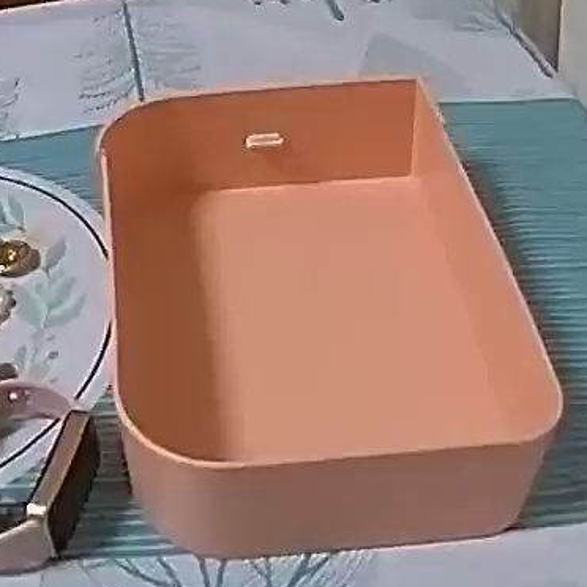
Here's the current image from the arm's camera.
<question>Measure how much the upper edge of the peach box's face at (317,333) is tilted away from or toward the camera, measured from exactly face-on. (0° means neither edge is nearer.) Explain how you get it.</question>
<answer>Normal (right, down, forward): [0.03, -0.73, -0.69]
Result: Away from the camera by 44 degrees.</answer>
